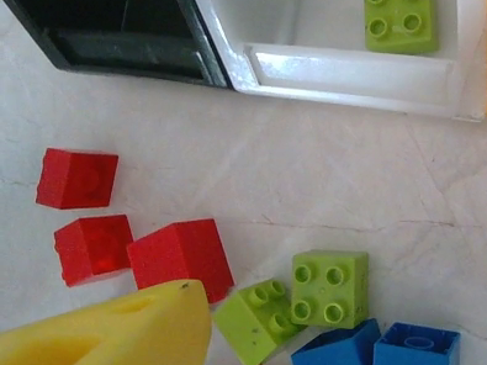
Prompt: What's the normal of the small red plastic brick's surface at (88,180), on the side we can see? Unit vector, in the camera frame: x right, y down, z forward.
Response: x=0.81, y=0.19, z=-0.55

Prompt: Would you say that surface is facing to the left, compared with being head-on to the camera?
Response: no

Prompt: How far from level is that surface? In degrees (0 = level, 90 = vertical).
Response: 89°

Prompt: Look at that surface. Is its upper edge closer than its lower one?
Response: yes

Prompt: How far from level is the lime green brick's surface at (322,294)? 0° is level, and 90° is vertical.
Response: 5°

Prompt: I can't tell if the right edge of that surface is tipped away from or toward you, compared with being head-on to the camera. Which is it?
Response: toward

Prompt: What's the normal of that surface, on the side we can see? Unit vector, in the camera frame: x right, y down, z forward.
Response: x=-0.51, y=-0.05, z=-0.86

